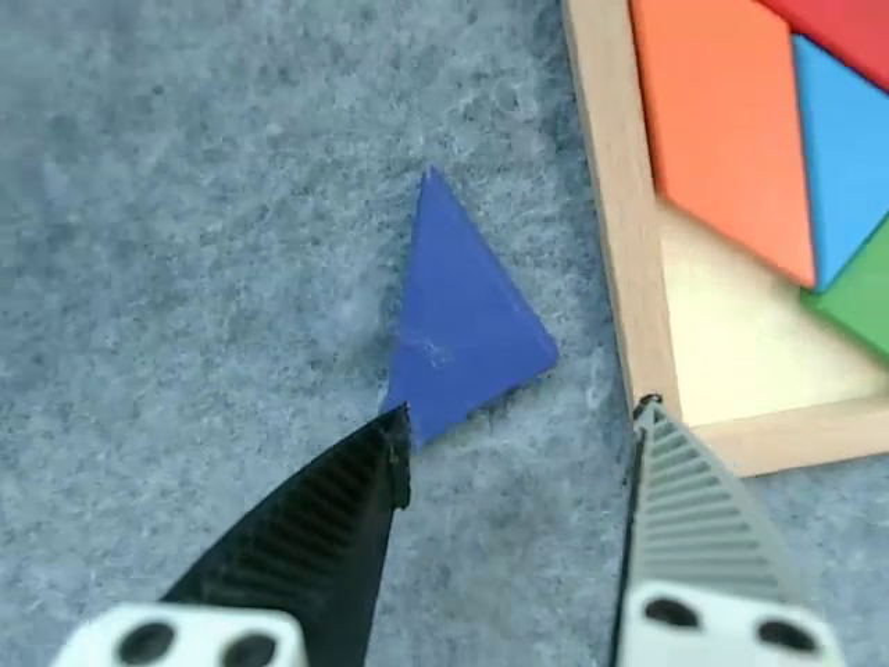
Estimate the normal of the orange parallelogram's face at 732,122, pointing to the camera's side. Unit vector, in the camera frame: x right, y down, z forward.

(-0.07, 0.28, -0.96)

